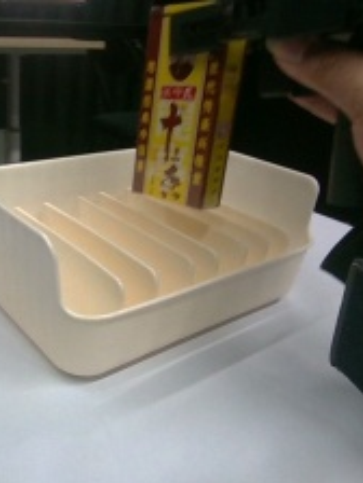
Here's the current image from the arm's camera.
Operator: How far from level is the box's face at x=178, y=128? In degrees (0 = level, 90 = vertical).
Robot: 86°
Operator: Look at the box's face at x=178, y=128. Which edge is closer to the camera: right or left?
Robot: right
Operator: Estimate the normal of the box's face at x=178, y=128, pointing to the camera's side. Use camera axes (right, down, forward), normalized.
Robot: [-0.61, 0.15, -0.78]
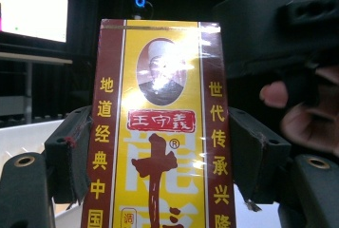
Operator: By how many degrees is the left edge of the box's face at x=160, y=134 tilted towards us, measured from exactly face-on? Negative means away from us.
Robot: 4
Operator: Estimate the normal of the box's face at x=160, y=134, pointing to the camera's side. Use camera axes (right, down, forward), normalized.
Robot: [0.11, -0.26, -0.96]
